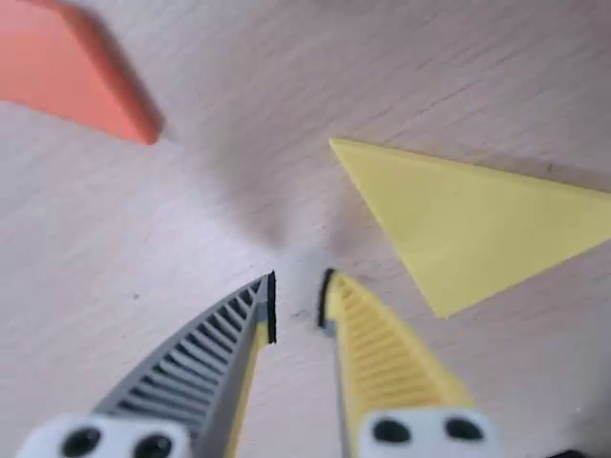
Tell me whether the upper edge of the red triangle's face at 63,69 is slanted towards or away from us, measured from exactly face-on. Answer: Towards
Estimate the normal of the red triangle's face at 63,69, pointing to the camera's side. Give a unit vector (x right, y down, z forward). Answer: (0.01, 0.50, -0.87)
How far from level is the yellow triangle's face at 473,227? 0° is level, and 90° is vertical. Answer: 1°
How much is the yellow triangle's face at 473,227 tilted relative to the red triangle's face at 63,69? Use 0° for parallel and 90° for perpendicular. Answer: 3°
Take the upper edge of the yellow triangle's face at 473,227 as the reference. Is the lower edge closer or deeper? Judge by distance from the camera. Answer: Deeper
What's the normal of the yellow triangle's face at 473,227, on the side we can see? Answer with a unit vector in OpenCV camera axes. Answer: (0.05, 0.48, -0.88)
